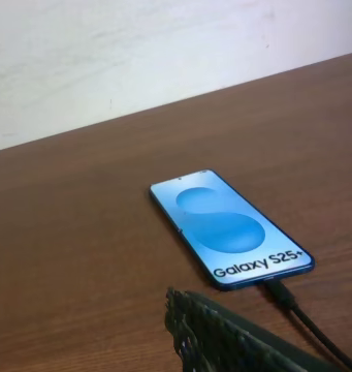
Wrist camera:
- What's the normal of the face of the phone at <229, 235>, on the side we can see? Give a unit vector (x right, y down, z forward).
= (-0.08, -0.81, -0.58)
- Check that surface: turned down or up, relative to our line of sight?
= up
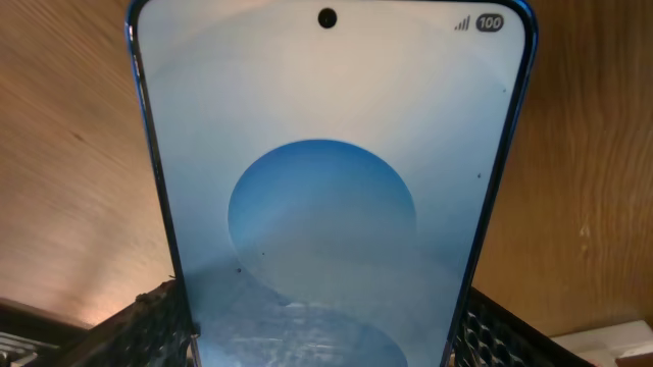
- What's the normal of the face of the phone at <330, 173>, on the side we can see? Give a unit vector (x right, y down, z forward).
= (-0.04, 0.38, -0.92)
